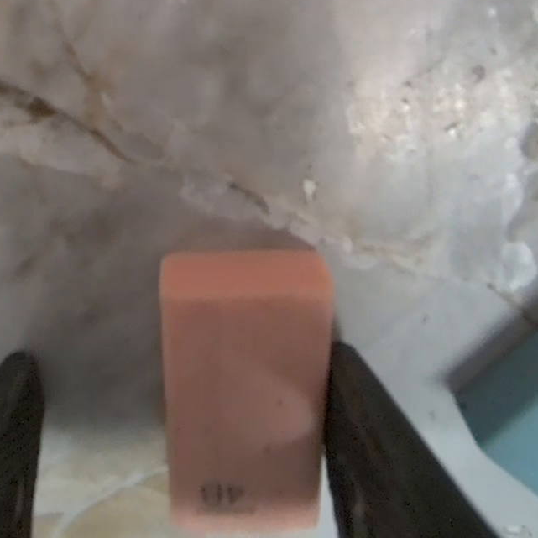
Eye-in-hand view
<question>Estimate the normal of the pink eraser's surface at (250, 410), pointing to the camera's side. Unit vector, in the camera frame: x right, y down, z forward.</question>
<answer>x=0.16, y=0.57, z=-0.81</answer>
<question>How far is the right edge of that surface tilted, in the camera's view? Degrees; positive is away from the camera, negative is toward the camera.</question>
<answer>10</answer>
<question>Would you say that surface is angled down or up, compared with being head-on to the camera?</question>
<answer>Down</answer>
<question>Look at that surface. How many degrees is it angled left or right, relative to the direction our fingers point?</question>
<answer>2 degrees right</answer>
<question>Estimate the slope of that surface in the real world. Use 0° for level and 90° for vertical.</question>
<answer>4 degrees</answer>
